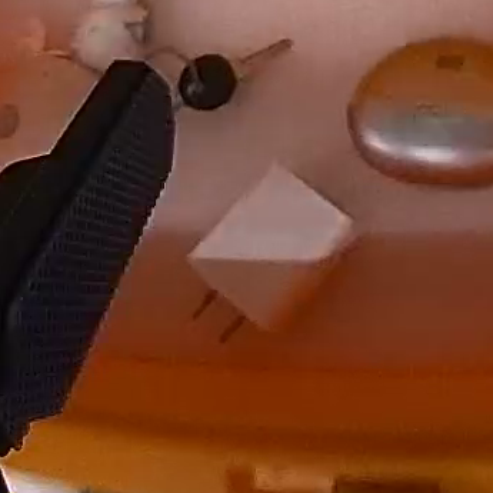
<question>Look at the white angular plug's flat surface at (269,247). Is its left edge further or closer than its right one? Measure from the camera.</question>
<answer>further</answer>
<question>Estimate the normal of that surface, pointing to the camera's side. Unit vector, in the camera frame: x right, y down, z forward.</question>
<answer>[-0.31, -0.11, -0.94]</answer>
